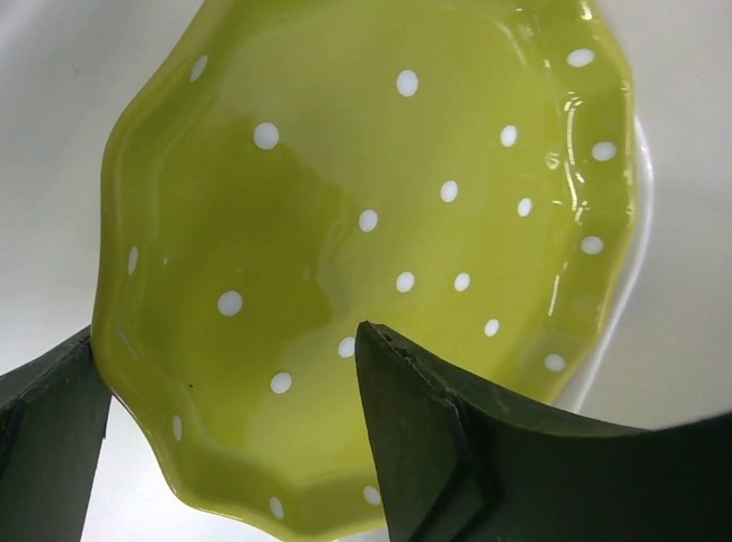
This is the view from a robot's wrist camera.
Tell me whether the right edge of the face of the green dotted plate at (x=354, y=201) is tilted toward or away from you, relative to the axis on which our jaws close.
Away from me.
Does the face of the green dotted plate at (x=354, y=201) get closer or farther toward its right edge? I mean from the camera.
Farther.
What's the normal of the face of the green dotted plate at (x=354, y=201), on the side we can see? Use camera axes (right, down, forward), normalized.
(0.52, 0.21, -0.83)
